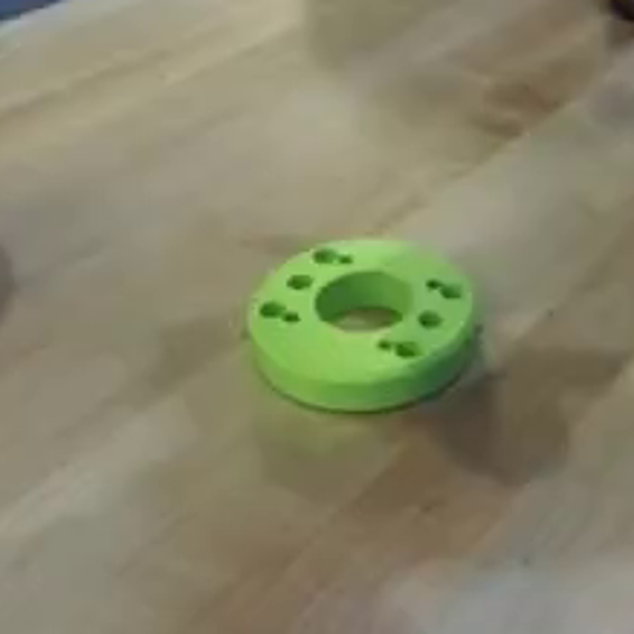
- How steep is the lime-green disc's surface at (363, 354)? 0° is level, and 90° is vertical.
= 1°
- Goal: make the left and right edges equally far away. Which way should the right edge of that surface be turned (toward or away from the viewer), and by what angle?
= Turn it away from the viewer by 7°
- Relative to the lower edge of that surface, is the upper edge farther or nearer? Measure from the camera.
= Farther
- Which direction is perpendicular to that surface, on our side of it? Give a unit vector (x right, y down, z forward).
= [-0.11, -0.76, -0.64]
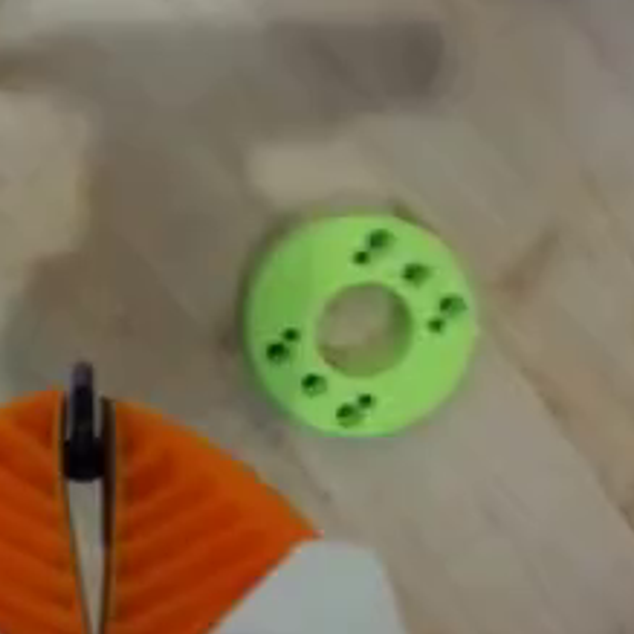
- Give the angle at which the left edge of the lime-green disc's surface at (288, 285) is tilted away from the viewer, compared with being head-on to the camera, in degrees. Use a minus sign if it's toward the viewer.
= -12
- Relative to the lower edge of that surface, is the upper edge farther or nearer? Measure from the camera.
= Nearer
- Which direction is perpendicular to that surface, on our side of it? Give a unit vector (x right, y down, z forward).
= [0.22, 0.19, -0.96]
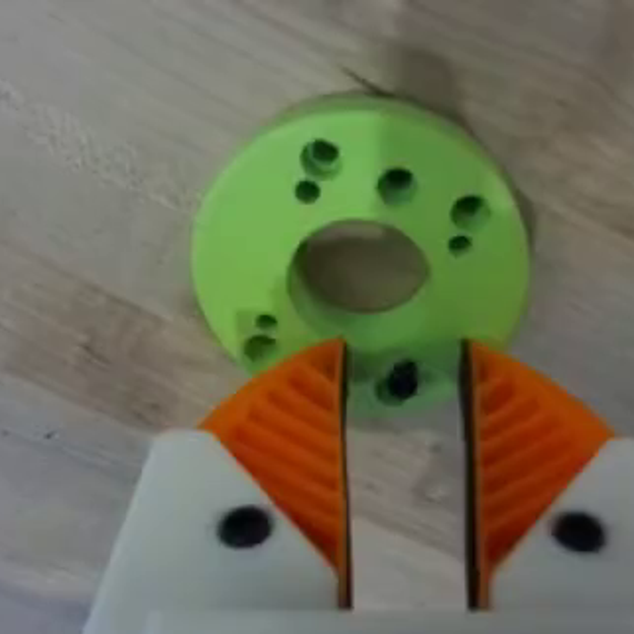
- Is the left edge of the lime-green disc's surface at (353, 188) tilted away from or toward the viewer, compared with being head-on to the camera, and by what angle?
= Away by 4°
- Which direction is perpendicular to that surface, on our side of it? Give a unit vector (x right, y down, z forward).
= [-0.11, 0.49, -0.86]
